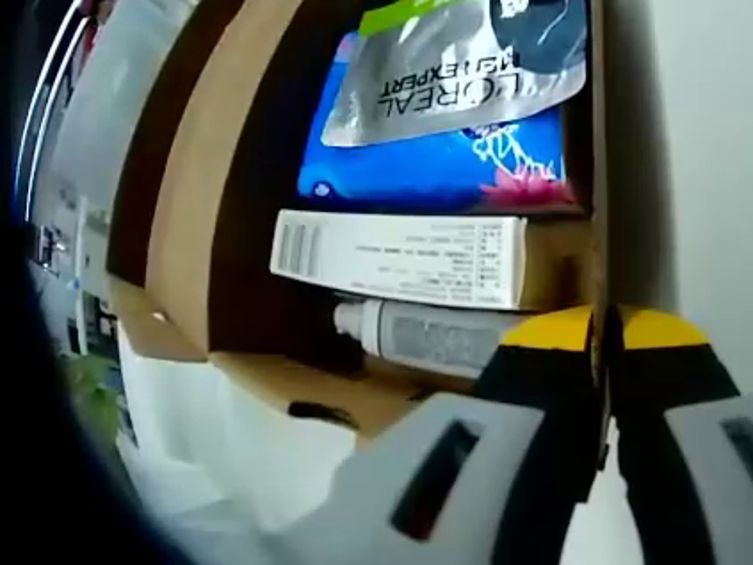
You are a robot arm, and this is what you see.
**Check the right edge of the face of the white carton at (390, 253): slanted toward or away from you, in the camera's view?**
Toward

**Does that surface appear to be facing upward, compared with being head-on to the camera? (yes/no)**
Yes

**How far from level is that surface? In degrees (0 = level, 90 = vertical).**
3 degrees

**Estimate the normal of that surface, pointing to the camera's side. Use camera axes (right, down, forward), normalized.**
(-0.58, -0.18, -0.79)

